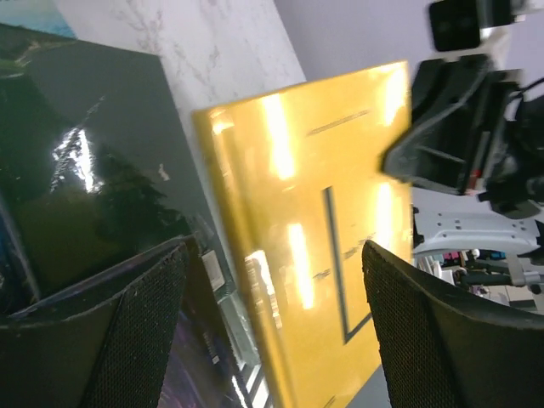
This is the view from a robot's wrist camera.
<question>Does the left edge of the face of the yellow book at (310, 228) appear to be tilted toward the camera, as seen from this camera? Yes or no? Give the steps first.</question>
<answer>Normal (right, down, forward): (0.63, 0.19, -0.75)
Result: yes</answer>
